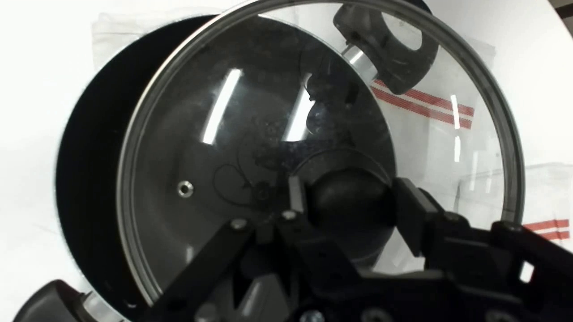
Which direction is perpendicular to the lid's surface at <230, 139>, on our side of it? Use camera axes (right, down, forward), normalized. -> (0.07, 0.03, -1.00)
